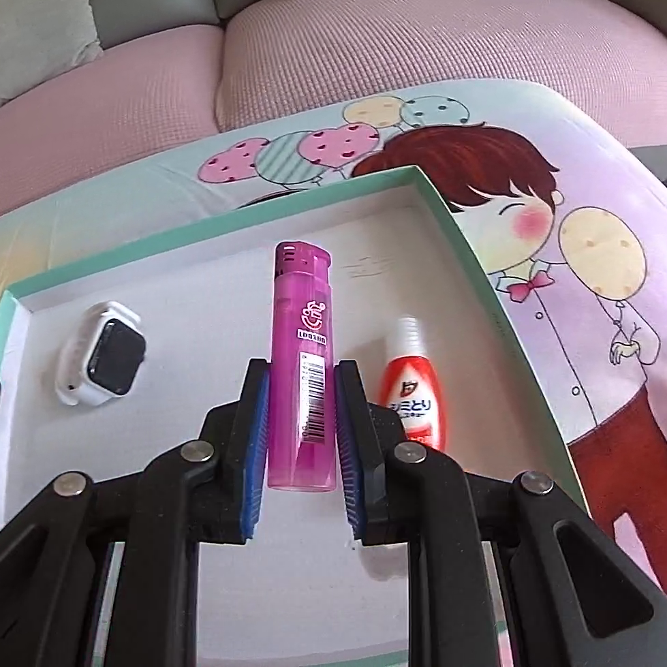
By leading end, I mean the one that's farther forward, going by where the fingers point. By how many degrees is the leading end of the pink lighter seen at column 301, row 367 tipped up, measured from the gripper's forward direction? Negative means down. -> 37
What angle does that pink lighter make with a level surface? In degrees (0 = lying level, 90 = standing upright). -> 2°
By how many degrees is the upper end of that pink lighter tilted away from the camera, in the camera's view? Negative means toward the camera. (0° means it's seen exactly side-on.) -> 26
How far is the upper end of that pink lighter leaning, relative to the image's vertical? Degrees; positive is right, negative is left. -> 0
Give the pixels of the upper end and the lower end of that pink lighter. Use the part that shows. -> column 301, row 241 and column 300, row 491
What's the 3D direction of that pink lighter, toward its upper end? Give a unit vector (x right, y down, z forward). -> x=-0.04, y=-0.88, z=0.47
